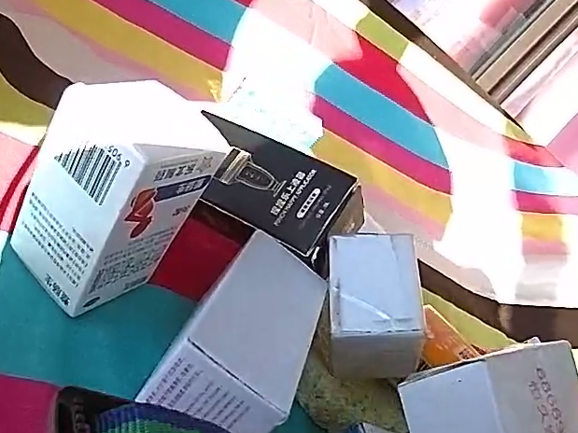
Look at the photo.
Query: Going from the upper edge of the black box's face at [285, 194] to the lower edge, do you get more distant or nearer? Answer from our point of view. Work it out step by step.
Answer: Normal (right, down, forward): x=0.08, y=-0.61, z=-0.79
Result: nearer
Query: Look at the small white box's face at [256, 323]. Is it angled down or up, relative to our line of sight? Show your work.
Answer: Normal (right, down, forward): x=0.56, y=-0.72, z=-0.42
Result: up
